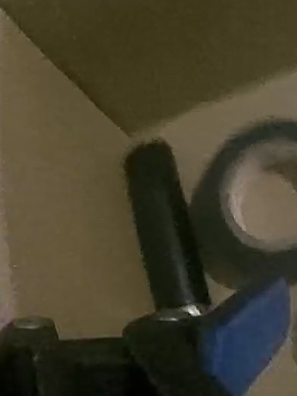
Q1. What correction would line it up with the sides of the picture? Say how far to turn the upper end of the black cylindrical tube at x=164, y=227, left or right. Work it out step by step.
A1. Ends: upper x=145, y=143; lower x=187, y=310
Result: turn it 14 degrees right

